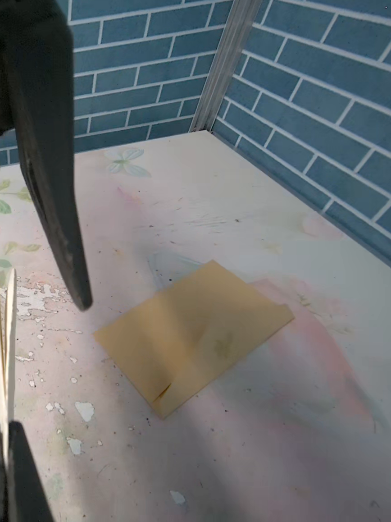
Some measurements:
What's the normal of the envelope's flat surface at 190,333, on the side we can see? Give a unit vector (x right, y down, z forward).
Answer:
(0.32, -0.68, -0.65)
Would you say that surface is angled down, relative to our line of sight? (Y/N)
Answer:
N
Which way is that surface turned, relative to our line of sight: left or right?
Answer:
Right.
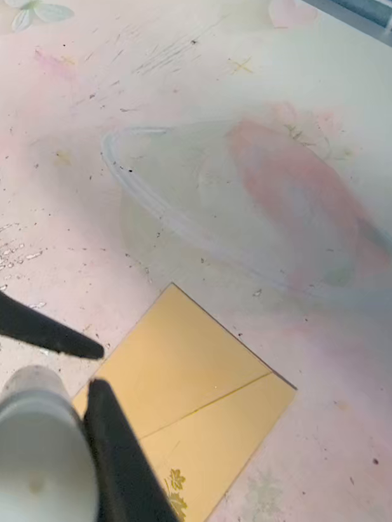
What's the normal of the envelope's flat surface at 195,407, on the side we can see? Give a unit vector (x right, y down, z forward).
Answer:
(0.09, -0.36, -0.93)
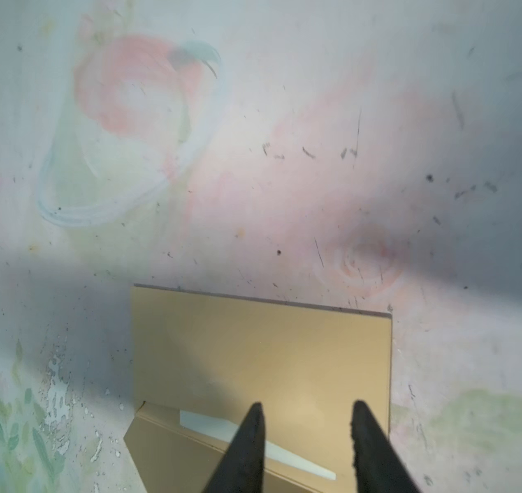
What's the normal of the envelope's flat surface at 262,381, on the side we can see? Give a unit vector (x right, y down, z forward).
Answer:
(-0.55, 0.03, -0.83)
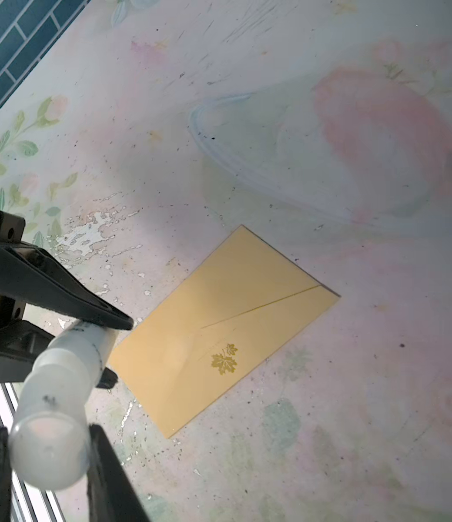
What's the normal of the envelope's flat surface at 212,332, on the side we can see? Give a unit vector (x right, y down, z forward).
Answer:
(-0.01, -0.22, -0.98)
